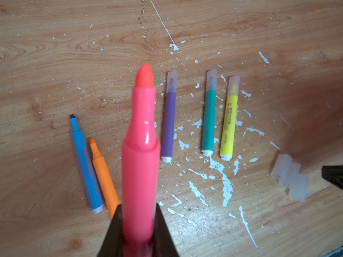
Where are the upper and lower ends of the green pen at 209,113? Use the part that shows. 212,69 and 206,156
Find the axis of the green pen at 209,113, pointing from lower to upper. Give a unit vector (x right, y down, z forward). x=0.13, y=-0.94, z=0.31
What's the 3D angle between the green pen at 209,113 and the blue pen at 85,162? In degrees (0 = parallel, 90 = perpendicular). 32 deg.
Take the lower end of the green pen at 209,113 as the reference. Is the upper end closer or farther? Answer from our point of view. Farther.
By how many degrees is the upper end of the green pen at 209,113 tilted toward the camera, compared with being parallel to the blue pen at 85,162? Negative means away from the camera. -18
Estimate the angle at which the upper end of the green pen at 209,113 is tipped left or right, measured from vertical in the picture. Right by 4 deg.
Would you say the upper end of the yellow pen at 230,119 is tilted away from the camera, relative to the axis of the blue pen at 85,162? Yes.
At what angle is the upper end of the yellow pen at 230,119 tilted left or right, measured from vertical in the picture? Right by 7 deg.
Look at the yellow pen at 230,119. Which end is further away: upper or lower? Upper.
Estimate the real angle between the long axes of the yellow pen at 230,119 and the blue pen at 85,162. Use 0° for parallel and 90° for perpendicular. 38 deg.
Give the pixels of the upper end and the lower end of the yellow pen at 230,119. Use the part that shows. 235,75 and 225,160
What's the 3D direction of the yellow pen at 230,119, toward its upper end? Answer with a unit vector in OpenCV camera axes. x=0.22, y=-0.91, z=0.34
